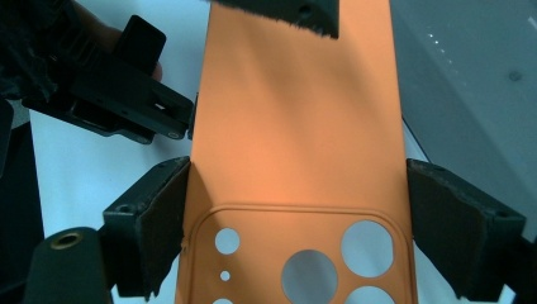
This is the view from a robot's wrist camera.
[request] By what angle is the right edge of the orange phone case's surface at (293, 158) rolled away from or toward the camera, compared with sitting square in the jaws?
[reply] Toward by 2°
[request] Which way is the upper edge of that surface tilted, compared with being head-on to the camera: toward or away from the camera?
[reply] Away
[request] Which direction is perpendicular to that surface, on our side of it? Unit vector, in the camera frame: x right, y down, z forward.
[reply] x=-0.03, y=-0.25, z=-0.97
